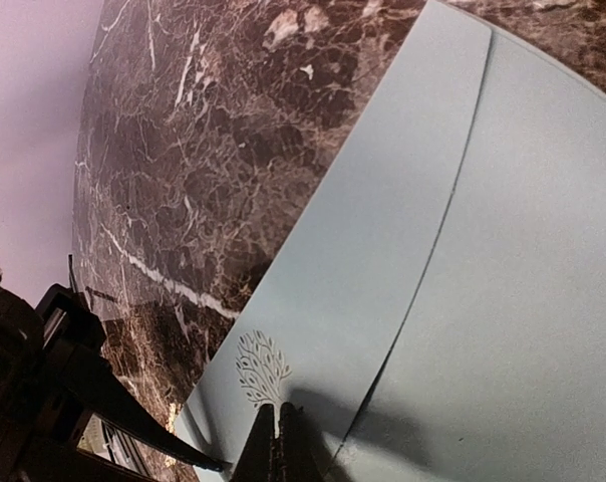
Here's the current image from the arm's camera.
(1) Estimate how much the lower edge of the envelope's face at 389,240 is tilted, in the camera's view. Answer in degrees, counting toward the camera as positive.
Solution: 0
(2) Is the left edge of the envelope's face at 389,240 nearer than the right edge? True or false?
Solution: false
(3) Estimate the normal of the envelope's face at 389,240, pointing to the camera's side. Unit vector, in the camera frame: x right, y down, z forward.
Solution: x=-0.71, y=0.01, z=-0.70
